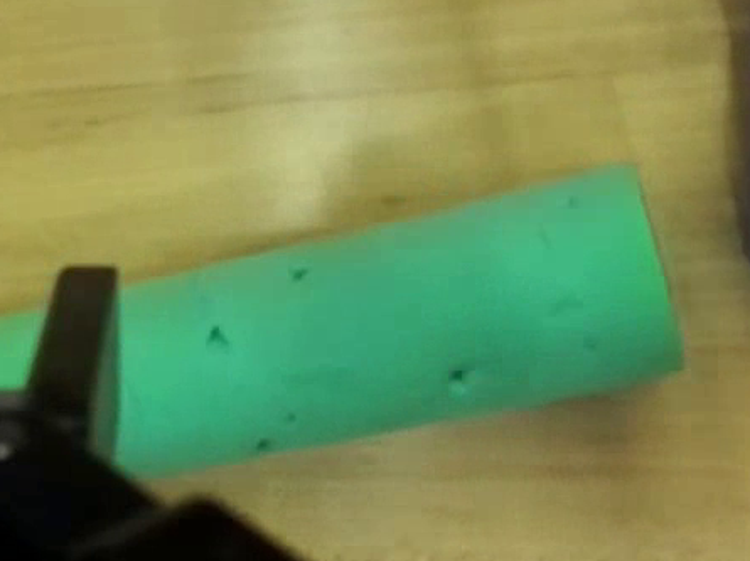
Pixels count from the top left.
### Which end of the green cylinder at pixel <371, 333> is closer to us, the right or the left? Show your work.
Ends: right <665, 273>; left <88, 391>
Axis, left to right (right, down, forward): x=0.96, y=-0.21, z=-0.20
Result: Right

